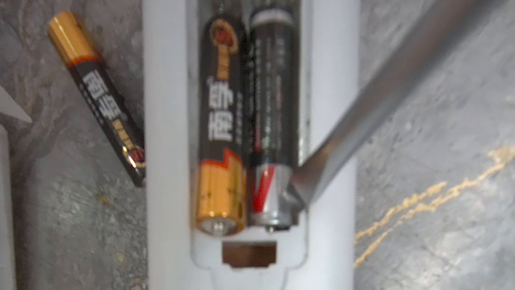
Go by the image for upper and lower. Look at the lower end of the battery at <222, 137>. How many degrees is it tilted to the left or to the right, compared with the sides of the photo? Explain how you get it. Ends: lower <220, 236>; upper <224, 11>
Result: Left by 1°
